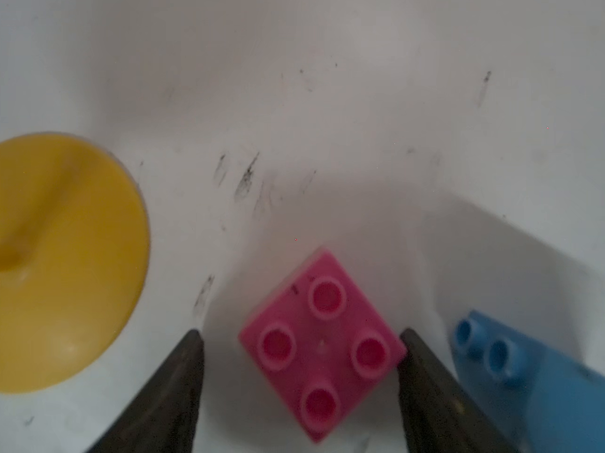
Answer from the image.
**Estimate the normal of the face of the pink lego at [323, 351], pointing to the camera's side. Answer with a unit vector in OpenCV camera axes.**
[-0.04, -0.07, -1.00]

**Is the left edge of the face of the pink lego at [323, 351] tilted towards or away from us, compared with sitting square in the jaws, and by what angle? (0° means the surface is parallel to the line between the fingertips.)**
3° away from us

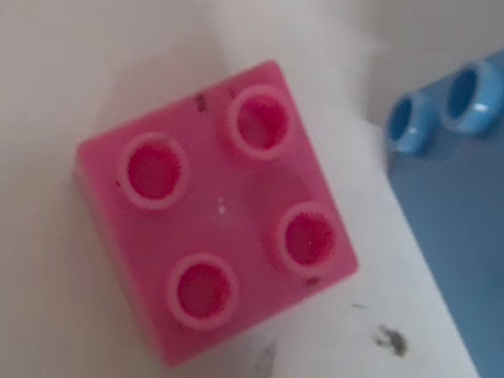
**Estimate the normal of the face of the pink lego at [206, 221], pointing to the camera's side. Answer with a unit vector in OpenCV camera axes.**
[0.33, -0.12, -0.94]

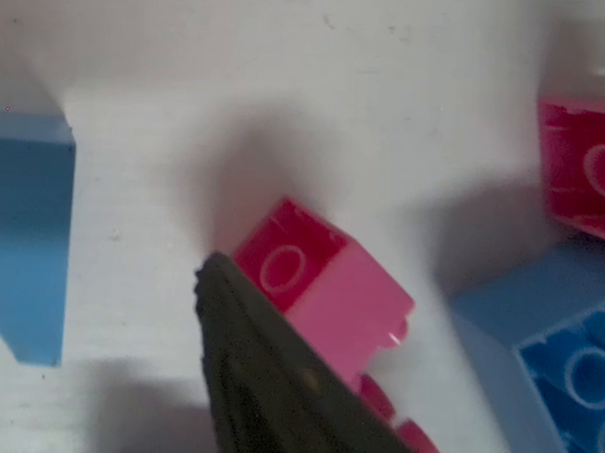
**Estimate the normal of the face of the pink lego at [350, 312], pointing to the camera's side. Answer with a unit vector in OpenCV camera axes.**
[0.44, 0.30, -0.85]

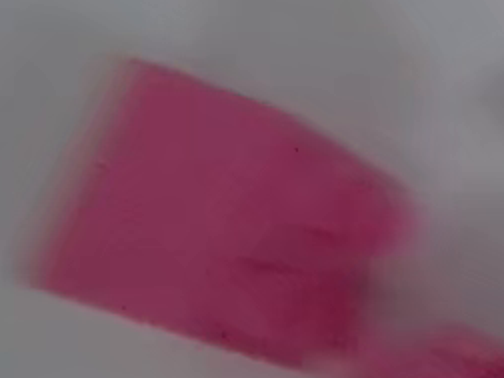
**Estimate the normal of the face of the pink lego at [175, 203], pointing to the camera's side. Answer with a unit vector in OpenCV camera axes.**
[-0.40, -0.22, -0.89]

